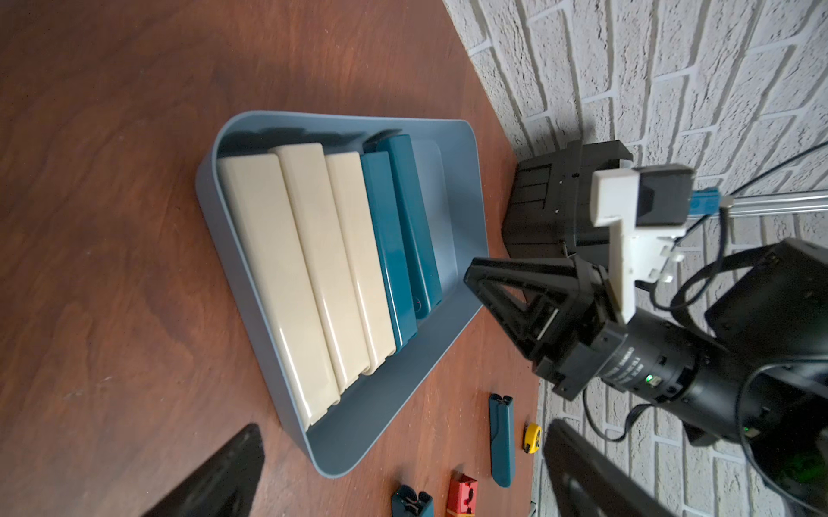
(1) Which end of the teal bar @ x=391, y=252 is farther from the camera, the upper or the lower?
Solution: The lower end
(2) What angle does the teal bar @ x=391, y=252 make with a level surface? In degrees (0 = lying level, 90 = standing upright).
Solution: 0°
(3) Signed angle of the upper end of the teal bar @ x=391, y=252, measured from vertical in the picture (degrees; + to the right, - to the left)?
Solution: -10
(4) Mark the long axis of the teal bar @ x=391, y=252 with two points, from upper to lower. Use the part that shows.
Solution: x=373, y=152 and x=408, y=349
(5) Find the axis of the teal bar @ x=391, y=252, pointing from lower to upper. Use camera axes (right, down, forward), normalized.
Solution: x=-0.17, y=-0.96, z=-0.24
